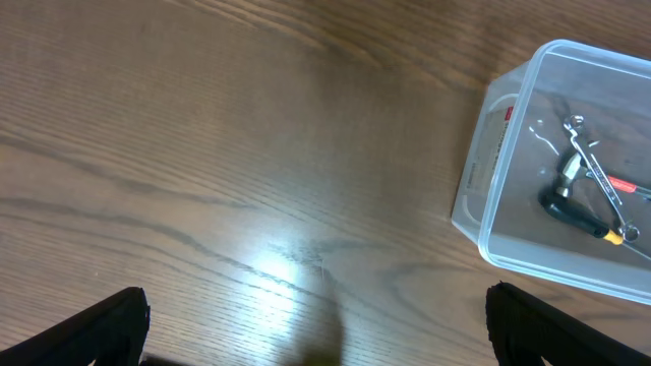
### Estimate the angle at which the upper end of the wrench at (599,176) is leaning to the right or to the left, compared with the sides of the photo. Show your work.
Ends: upper (565,118); lower (638,240)
Result: 31° left.

